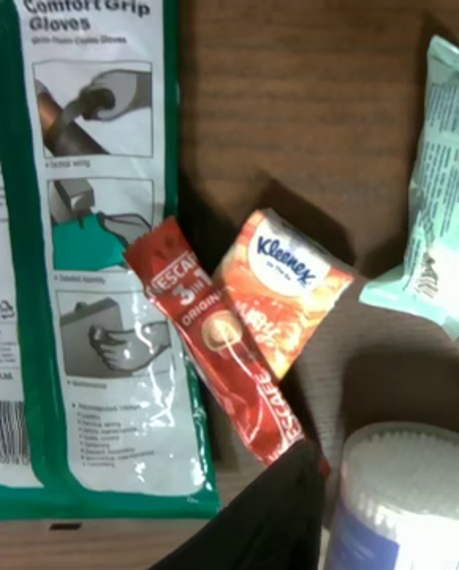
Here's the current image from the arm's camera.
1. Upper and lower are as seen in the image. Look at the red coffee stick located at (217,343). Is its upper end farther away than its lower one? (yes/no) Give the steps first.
Ends: upper (147,229); lower (285,452)
Axis, lower to upper (right, down, forward): x=-0.46, y=-0.85, z=-0.27
Result: No
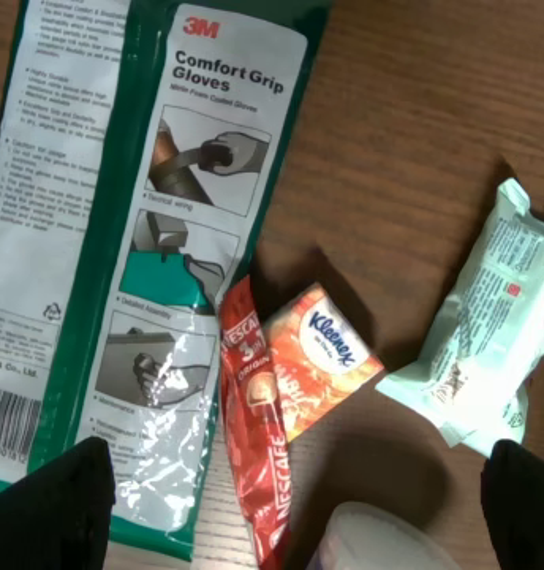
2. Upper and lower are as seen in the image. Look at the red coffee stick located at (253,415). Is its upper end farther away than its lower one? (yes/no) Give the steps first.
Ends: upper (235,279); lower (273,568)
Axis, lower to upper (right, down, forward): x=-0.10, y=-0.94, z=-0.32
Result: No
